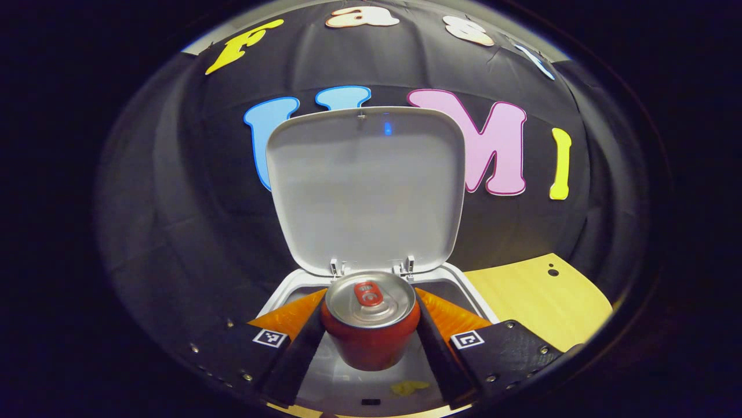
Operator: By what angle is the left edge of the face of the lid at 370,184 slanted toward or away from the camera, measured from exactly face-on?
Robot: 3 deg toward the camera
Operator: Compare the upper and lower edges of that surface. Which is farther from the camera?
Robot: the lower edge
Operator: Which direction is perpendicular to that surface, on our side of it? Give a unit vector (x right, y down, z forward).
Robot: [0.06, 0.35, -0.93]
